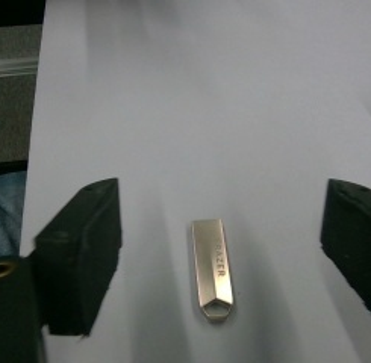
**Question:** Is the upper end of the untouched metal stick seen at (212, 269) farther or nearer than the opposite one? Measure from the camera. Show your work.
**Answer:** Ends: upper (207, 219); lower (217, 322)
Axis, lower to upper (right, down, forward): (-0.05, -0.82, 0.57)
Result: Farther.

